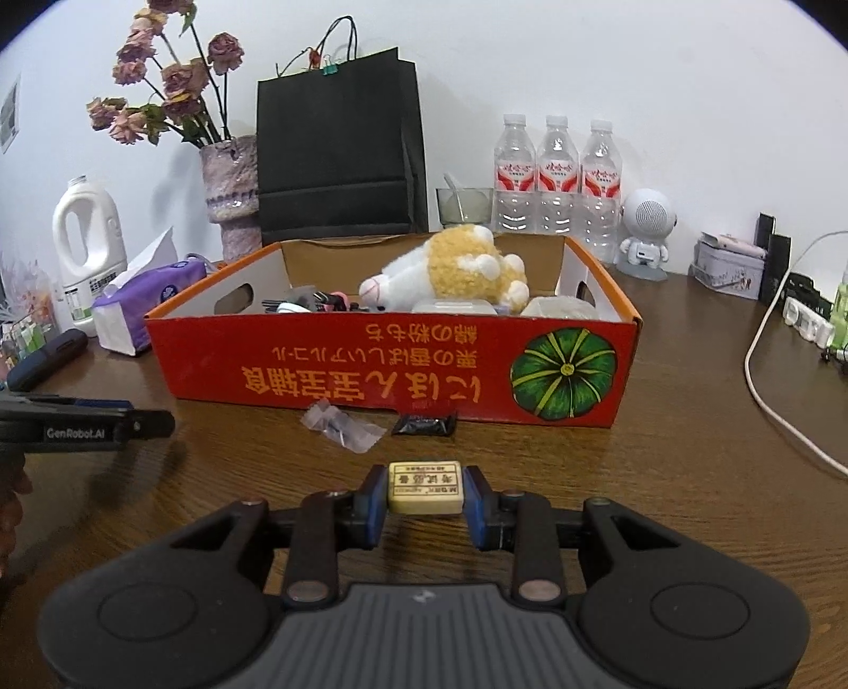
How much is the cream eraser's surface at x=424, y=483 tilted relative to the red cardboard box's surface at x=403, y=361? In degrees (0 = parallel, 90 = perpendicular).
88 degrees
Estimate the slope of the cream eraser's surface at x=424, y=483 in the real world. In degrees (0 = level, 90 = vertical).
6 degrees
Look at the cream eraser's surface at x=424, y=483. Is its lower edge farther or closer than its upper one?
closer
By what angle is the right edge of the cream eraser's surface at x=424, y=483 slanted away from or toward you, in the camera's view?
0 degrees
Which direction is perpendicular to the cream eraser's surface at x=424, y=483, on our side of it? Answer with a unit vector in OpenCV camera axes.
x=0.00, y=-0.85, z=-0.52
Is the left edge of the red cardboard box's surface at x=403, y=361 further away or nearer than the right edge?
further away
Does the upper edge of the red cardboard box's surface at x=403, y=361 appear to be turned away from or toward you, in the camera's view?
toward me
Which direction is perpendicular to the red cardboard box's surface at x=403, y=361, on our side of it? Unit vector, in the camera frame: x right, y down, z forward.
x=-0.16, y=0.49, z=-0.86
